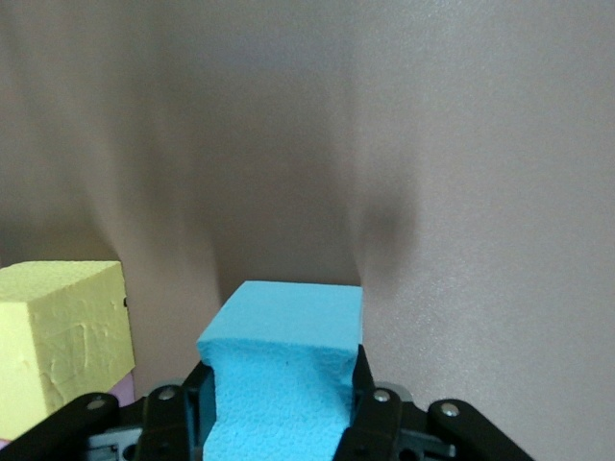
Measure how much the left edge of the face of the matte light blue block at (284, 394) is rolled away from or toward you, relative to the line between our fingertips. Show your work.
Normal (right, down, forward): (-0.15, 0.17, -0.97)
Line between the fingertips: (1.00, -0.02, -0.01)
Result: 8 deg away from me
